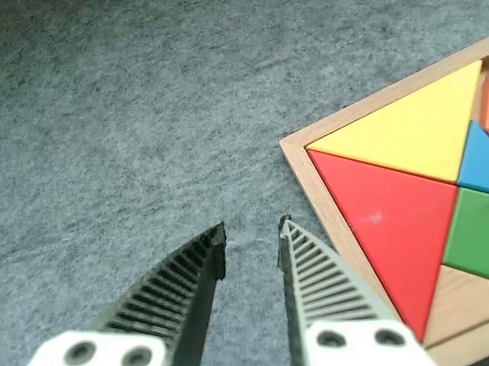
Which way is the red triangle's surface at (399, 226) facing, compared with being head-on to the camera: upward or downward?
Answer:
up
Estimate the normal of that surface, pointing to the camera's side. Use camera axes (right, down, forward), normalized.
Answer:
(-0.26, -0.35, -0.90)
